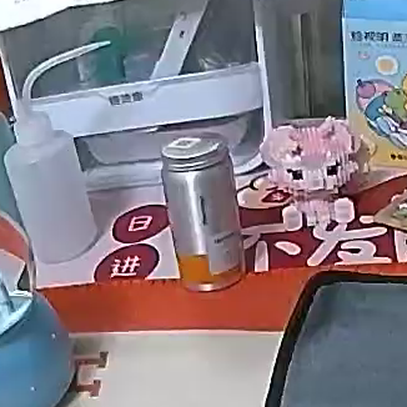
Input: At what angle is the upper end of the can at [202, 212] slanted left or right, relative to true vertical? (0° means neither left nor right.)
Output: Right by 2 deg.
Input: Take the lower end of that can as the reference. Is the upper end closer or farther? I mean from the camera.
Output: Closer.
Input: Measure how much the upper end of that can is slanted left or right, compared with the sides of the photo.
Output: Left by 8 deg.
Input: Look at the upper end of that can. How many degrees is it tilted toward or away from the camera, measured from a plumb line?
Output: Away from the camera by 6 deg.
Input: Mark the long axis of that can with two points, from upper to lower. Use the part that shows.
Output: [192, 135] and [213, 289]
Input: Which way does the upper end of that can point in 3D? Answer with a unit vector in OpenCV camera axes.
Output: (-0.14, -0.91, -0.39)
